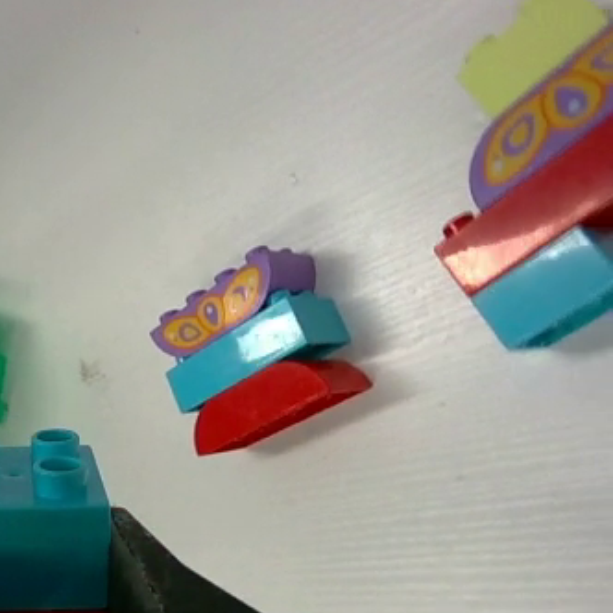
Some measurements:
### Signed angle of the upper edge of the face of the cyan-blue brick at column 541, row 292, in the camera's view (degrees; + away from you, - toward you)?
-1

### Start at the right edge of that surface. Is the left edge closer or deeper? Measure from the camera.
deeper

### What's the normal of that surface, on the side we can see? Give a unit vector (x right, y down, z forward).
(-0.49, 0.02, -0.87)

